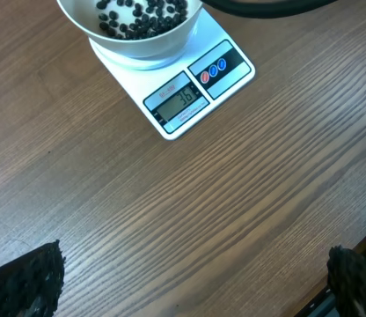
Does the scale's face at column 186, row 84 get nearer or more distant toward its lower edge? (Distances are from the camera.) nearer
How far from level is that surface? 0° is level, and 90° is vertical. 6 deg
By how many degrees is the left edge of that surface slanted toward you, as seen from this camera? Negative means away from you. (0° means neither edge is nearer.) 3
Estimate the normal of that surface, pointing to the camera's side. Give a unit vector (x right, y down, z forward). [0.03, -0.09, -1.00]
